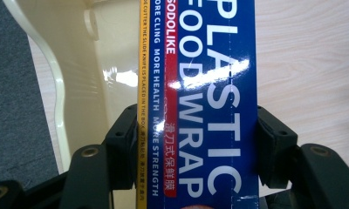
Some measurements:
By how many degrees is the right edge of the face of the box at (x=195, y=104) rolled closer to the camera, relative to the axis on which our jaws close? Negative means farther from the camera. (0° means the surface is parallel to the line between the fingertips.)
-3
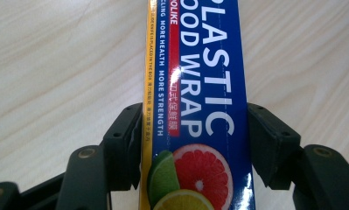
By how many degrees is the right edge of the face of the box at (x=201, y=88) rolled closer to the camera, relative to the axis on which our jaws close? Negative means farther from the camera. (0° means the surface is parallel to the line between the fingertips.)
-6
